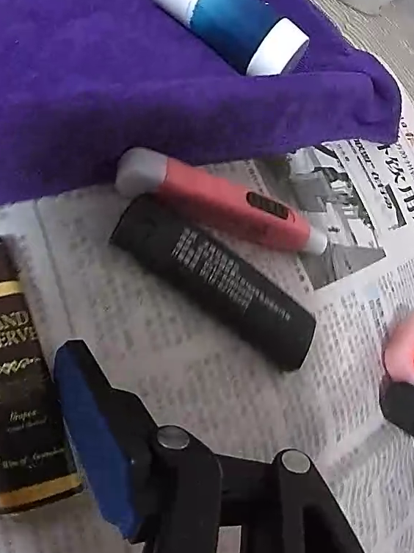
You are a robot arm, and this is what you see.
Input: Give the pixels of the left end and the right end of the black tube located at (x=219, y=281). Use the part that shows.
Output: (x=123, y=215) and (x=310, y=351)
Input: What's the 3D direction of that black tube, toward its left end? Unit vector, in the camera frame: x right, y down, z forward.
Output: [-0.81, -0.54, -0.23]
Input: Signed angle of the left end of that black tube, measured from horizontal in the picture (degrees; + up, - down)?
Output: 36
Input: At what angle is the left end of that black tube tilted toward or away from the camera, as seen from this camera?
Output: 16° toward
